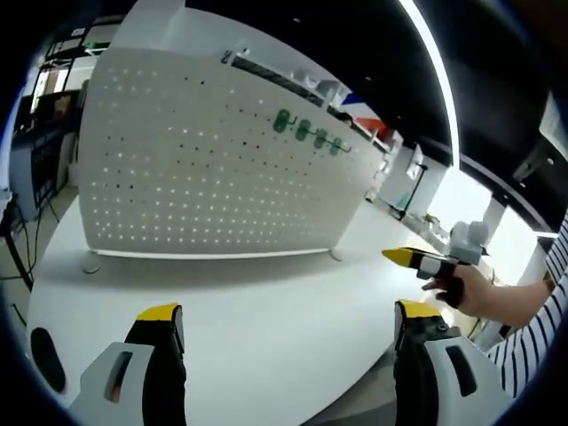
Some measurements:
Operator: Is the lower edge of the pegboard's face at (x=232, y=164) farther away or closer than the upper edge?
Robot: Farther away.
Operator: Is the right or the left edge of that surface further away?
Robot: The right edge.
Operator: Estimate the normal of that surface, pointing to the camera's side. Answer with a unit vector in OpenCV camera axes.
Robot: x=0.48, y=0.52, z=-0.71
